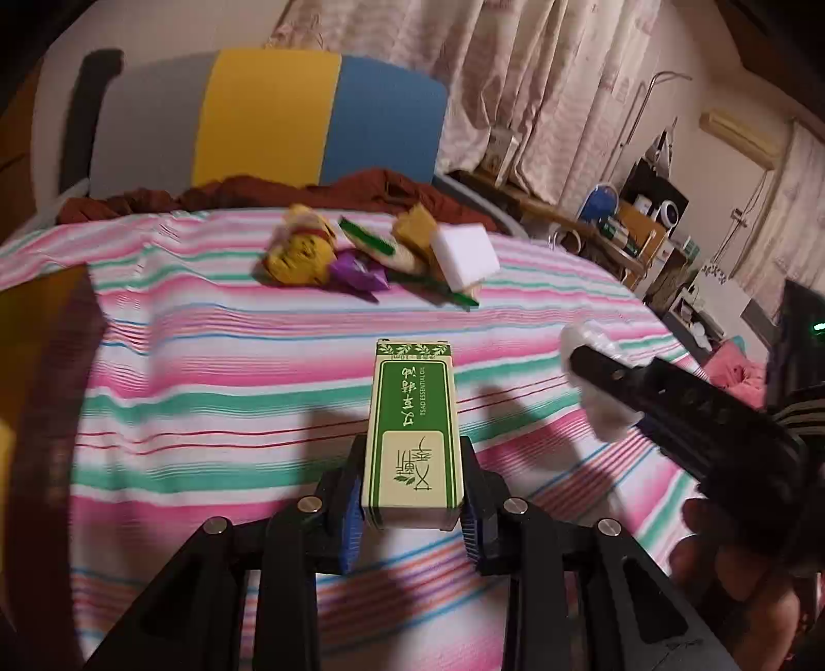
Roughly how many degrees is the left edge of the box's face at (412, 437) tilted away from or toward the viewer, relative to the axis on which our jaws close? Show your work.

Normal (right, down, forward): [-0.02, -0.73, -0.69]
Line between the fingertips: [1.00, 0.01, 0.02]
Result: 2° away

